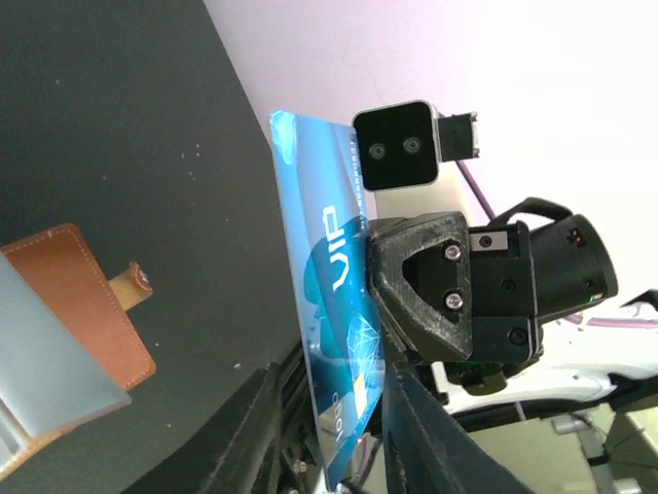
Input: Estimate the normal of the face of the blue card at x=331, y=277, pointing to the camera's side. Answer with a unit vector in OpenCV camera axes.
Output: (0.90, -0.04, -0.43)
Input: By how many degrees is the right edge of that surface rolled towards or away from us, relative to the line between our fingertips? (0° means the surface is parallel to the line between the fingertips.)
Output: 65° away.
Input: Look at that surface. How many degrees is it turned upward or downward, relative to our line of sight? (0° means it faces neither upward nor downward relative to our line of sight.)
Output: 1° up.
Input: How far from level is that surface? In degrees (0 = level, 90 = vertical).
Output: 19°.
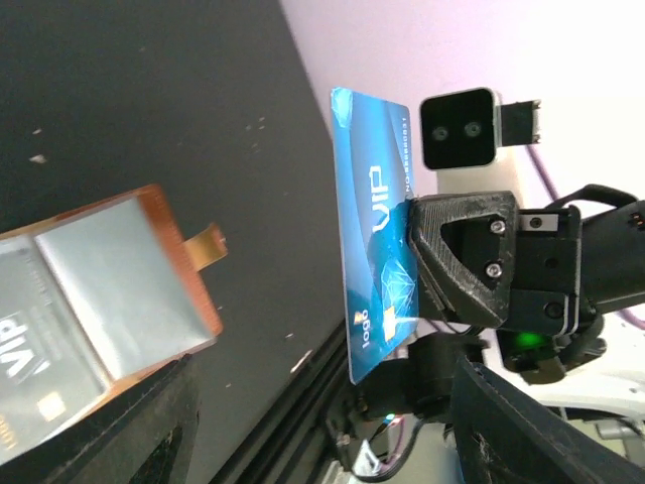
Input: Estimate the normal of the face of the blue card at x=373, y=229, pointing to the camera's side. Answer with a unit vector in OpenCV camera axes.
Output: (0.79, 0.05, -0.61)
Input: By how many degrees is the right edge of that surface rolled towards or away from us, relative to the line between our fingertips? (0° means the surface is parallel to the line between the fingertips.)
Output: 53° away.
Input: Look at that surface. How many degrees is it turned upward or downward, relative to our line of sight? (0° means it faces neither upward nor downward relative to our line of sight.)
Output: 3° down.
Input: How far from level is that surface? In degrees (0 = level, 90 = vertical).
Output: 23°.
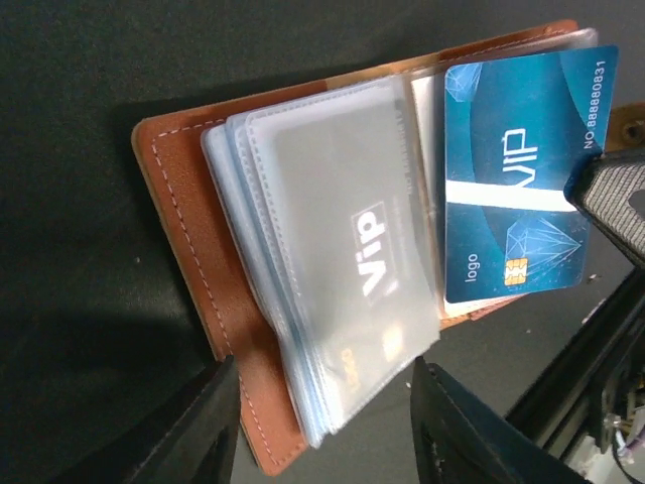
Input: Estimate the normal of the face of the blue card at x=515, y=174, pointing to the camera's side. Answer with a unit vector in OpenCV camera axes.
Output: (0.08, 0.37, -0.92)
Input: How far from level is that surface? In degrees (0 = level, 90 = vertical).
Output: 37°.
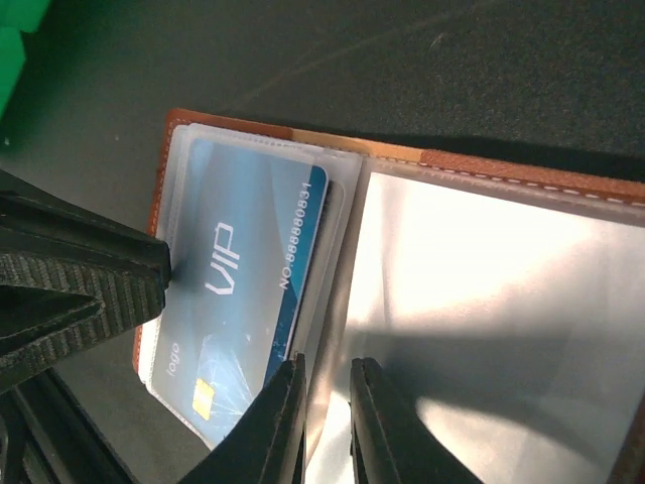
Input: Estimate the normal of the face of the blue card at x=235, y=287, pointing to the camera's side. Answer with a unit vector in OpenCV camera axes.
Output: (-0.59, -0.01, -0.81)
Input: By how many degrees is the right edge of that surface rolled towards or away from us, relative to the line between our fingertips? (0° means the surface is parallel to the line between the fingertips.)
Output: 35° towards.
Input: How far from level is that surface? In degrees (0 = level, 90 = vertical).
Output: 1°.
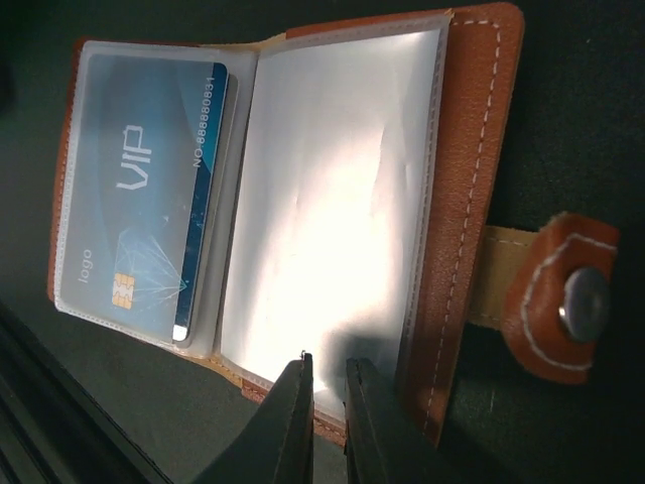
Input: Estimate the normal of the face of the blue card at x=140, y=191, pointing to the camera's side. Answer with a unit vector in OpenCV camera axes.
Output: (-0.35, 0.02, -0.94)
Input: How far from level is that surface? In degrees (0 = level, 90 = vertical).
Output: 13°.
